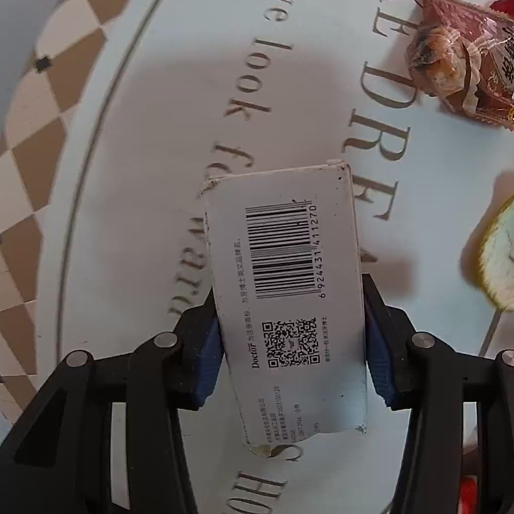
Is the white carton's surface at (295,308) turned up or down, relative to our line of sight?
Down
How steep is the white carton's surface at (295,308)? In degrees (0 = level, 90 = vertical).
4 degrees
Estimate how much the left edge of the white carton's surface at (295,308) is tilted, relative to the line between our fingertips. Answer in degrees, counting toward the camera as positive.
0
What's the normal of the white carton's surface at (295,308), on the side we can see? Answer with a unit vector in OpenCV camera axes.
(-0.11, 0.17, -0.98)
